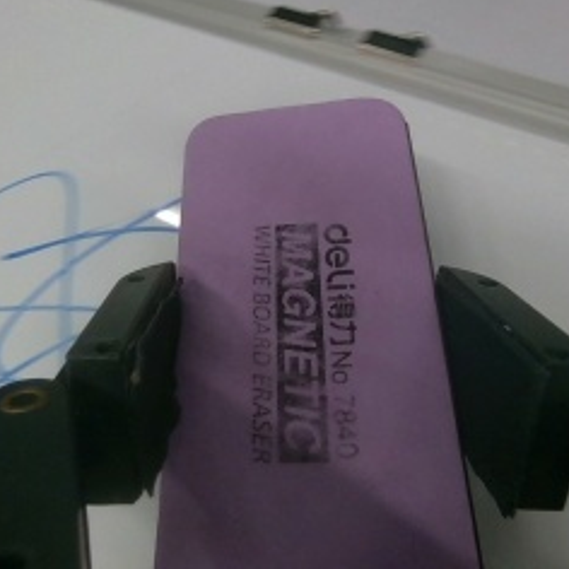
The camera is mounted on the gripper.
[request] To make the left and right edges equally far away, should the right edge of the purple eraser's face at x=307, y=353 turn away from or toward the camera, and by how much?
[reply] turn it 2 deg away from the camera
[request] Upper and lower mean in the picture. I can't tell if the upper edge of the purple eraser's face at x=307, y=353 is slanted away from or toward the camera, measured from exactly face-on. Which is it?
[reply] away from the camera
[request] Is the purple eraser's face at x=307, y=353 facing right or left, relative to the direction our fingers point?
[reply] left
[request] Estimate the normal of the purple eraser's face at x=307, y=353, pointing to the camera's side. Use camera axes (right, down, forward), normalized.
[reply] (-0.08, -0.36, -0.93)
